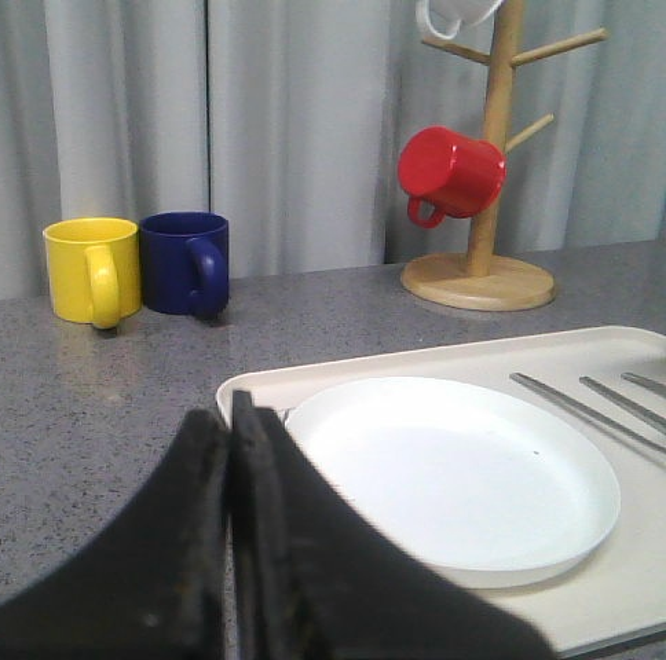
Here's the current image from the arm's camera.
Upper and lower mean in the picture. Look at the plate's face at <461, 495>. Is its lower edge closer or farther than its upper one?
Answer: closer
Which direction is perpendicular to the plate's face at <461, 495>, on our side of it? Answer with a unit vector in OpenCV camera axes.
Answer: [0.03, -0.90, -0.43]
